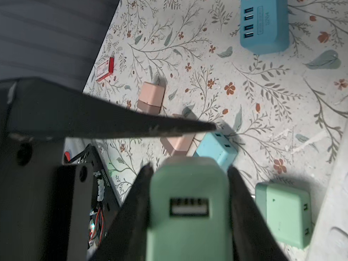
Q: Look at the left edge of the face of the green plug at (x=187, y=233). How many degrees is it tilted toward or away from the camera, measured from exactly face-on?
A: 1° away
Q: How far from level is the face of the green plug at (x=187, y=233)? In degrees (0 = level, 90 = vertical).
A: 46°
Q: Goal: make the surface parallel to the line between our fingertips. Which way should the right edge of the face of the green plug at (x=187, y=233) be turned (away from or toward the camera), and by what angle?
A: 0°
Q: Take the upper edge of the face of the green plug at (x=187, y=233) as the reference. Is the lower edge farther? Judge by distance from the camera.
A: yes
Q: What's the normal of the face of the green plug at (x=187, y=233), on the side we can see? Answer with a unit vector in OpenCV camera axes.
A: (-0.06, 0.09, -0.99)
